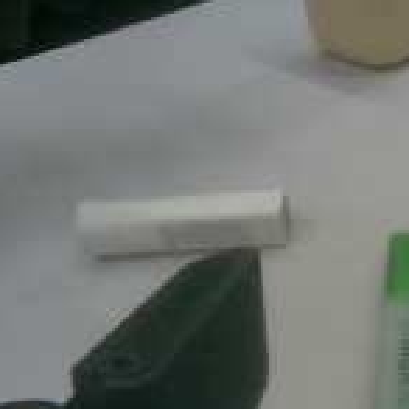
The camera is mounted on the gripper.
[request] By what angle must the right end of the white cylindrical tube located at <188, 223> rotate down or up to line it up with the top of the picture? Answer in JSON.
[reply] {"turn": "down", "degrees": 3}
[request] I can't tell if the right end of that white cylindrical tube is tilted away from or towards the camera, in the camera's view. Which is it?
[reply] Towards.
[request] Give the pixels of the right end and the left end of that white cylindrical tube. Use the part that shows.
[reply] <288, 219> and <76, 228>
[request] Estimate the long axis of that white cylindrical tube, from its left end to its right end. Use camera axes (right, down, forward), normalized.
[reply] (0.95, -0.05, -0.30)
